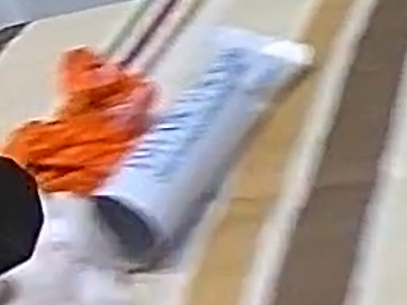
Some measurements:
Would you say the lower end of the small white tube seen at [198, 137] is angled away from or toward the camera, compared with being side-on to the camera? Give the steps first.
Ends: lower [121, 254]; upper [280, 23]
Axis, upper to lower (right, down, forward): [-0.40, 0.56, -0.73]
Result: Toward.

